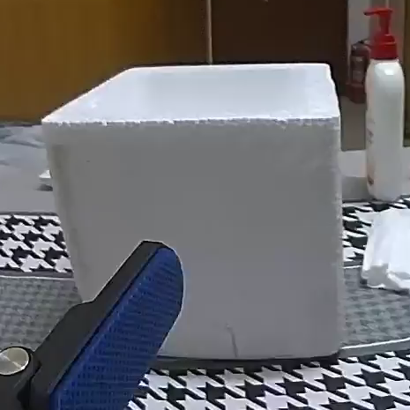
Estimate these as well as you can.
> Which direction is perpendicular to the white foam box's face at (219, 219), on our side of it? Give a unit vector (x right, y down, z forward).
[-0.17, 0.41, -0.90]
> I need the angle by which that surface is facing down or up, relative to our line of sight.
26° down.
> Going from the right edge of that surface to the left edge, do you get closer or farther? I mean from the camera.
Farther.
